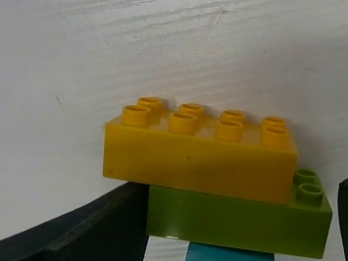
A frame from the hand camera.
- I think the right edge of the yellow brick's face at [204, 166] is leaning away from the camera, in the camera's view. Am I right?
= No.
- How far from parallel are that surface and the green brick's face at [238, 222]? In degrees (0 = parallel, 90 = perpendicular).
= 2°.
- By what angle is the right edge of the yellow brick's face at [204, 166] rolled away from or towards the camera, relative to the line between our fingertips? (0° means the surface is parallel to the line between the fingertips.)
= 0°.
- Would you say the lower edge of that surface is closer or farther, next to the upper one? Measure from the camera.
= Farther.
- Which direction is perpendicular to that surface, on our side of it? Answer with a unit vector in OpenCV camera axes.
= (-0.22, 0.23, -0.95)
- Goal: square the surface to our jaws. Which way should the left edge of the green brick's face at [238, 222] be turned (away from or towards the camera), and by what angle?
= 0°.
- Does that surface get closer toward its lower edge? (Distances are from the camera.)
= No.
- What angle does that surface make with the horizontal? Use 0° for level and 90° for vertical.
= 1°.
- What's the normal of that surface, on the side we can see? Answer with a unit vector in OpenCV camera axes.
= (-0.21, 0.25, -0.94)
